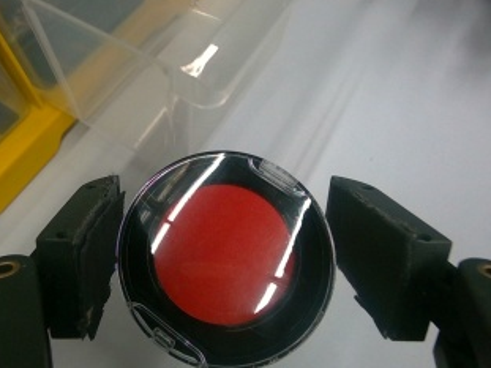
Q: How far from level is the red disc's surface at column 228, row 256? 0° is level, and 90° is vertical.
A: 4°
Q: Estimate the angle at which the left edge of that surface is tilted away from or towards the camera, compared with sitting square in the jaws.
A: 0°
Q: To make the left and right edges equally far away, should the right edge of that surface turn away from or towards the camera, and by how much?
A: turn it 6° towards the camera
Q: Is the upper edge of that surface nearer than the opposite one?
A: no
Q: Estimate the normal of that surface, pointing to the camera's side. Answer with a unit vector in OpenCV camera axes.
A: [0.14, -0.38, -0.91]
